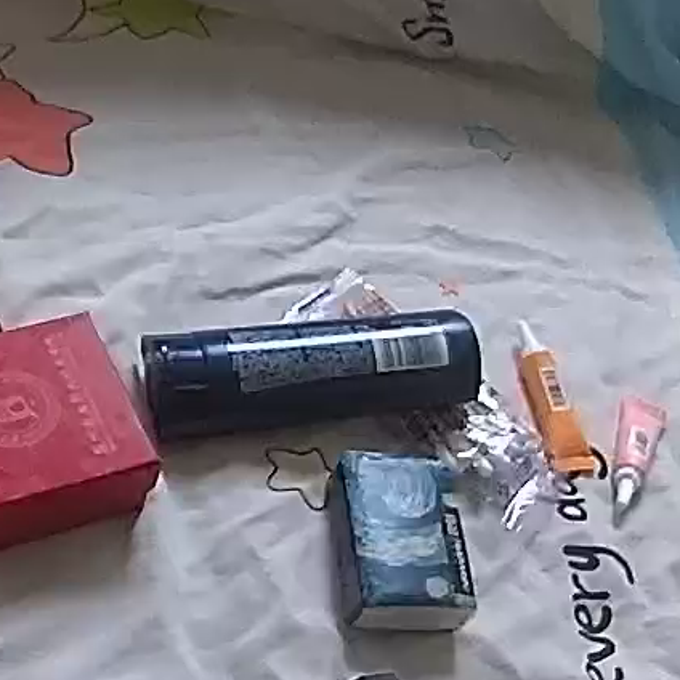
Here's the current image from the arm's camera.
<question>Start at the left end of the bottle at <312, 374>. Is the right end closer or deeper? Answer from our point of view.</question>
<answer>Deeper.</answer>
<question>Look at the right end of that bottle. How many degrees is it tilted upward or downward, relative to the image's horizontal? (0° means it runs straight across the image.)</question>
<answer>5° upward.</answer>
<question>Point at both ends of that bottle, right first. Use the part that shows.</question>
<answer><481, 357> and <143, 390></answer>
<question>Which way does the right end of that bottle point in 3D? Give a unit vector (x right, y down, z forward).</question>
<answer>x=0.94, y=-0.09, z=0.33</answer>
